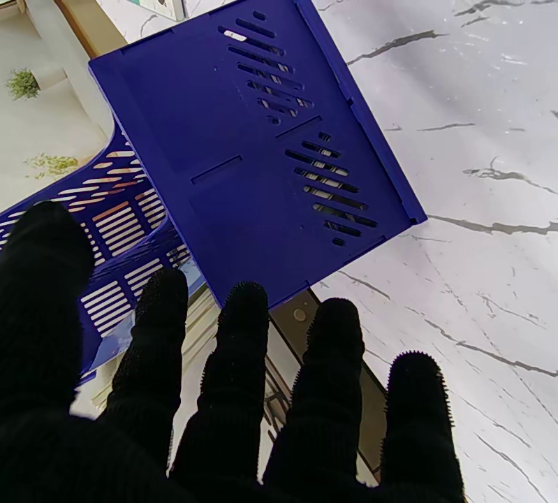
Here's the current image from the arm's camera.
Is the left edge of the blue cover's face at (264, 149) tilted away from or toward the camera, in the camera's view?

toward

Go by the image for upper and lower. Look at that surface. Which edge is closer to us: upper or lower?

lower

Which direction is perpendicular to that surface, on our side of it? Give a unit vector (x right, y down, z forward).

x=0.29, y=-0.11, z=-0.95

